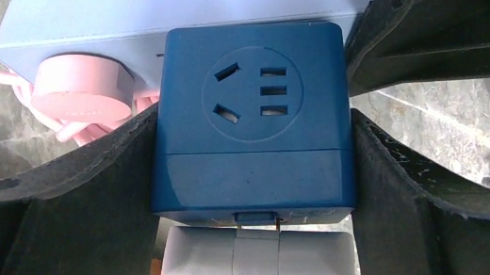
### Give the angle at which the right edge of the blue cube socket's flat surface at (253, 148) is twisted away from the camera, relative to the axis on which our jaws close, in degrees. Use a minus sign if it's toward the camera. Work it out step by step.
Normal (right, down, forward): [-0.12, -0.24, -0.96]
Line between the fingertips: [1.00, 0.02, -0.08]
Result: -3

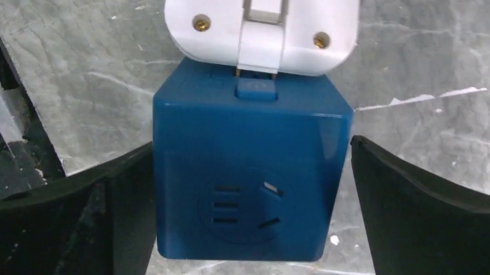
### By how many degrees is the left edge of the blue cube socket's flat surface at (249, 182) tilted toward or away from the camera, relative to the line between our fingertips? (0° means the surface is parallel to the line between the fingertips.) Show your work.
Normal (right, down, forward): [-0.02, 0.44, -0.90]
Line between the fingertips: [1.00, 0.01, -0.10]
Result: toward by 4°

